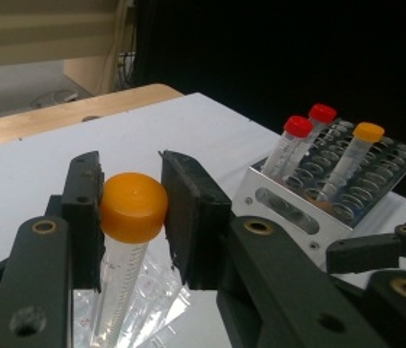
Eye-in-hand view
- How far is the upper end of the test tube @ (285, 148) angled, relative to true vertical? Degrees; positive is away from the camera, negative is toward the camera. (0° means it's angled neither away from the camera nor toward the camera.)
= -9
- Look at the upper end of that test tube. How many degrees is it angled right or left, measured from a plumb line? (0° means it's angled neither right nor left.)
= Right by 3°
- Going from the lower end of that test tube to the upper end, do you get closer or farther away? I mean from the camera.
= Closer
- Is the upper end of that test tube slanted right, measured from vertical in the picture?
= Yes
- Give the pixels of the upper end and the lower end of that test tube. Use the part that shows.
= (304, 118) and (267, 176)
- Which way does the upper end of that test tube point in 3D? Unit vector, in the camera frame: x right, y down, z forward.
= [0.28, -0.68, -0.68]
